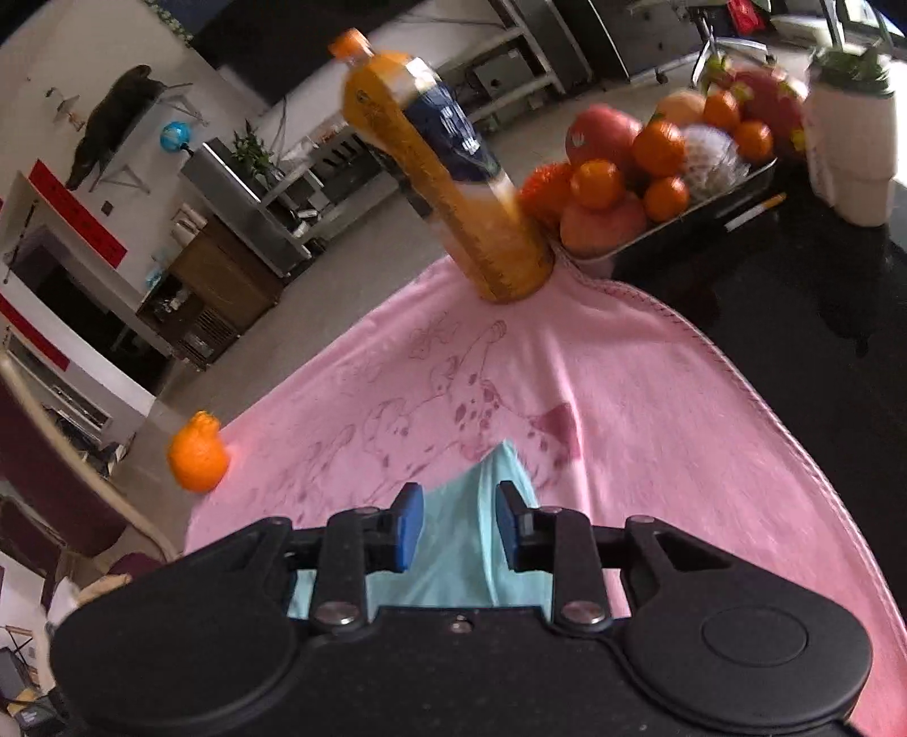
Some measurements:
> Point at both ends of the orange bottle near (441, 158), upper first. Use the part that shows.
(345, 33) and (530, 294)
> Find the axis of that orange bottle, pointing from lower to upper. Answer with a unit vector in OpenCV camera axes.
(-0.53, -0.62, -0.58)
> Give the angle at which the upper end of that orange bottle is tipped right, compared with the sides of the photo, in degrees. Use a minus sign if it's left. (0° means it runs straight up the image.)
-35
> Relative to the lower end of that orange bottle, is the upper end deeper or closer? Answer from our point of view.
closer
